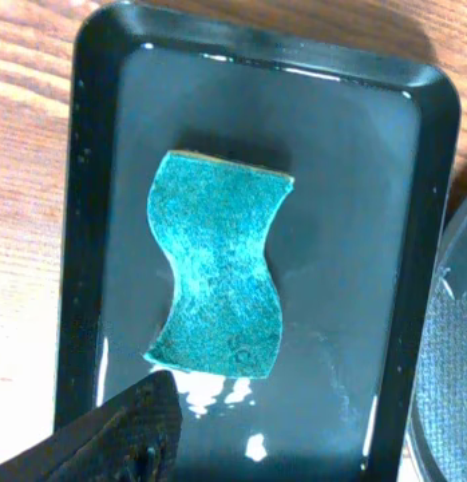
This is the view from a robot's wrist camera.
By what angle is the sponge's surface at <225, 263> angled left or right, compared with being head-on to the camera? Left by 4 degrees
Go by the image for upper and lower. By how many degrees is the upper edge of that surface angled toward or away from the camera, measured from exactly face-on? Toward the camera by 12 degrees
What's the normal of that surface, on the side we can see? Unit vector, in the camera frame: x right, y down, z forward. x=-0.05, y=0.16, z=-0.99
